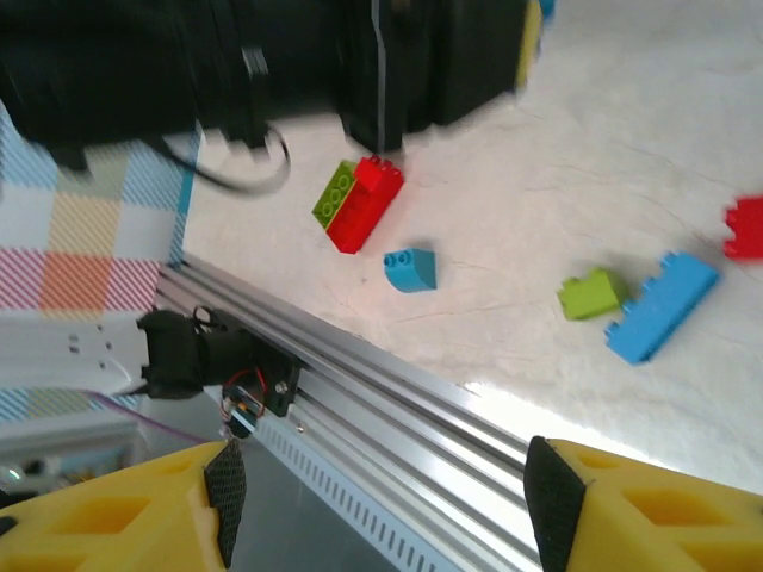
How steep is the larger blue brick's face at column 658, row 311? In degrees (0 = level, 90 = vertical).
0 degrees.
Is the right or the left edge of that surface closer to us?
Right.
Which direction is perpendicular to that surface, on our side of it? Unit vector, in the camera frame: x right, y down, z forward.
x=-0.68, y=-0.06, z=-0.73
